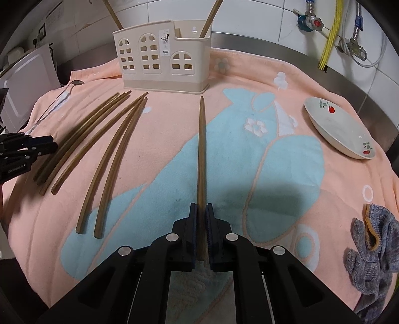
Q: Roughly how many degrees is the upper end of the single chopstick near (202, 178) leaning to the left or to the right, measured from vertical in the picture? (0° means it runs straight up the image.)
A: Right by 1°.
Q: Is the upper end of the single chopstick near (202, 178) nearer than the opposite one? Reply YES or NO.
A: NO
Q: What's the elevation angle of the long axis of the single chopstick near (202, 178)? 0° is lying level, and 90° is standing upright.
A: 1°.
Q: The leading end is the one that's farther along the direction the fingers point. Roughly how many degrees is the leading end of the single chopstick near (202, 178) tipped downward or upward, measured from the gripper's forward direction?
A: Up by 38°.
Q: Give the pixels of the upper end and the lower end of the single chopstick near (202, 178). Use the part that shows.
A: (202, 96) and (200, 261)
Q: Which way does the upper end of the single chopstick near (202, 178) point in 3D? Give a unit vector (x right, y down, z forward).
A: [0.02, -0.77, 0.64]
